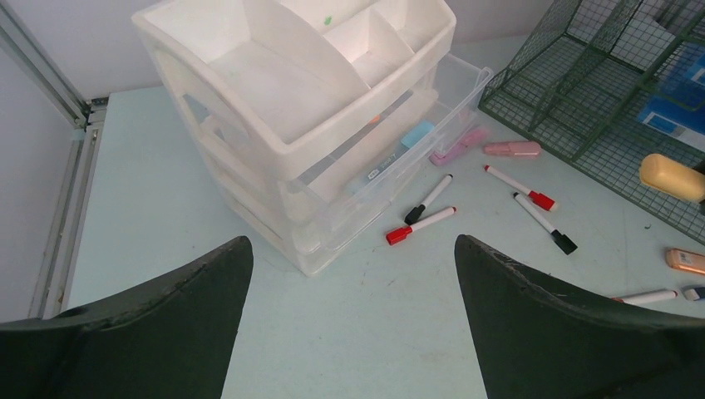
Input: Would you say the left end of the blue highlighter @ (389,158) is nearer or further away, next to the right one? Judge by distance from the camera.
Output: Nearer.
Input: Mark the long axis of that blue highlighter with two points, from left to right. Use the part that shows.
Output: (349,194) and (431,122)
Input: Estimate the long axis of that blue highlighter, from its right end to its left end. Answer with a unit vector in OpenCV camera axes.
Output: [-0.72, 0.63, -0.29]
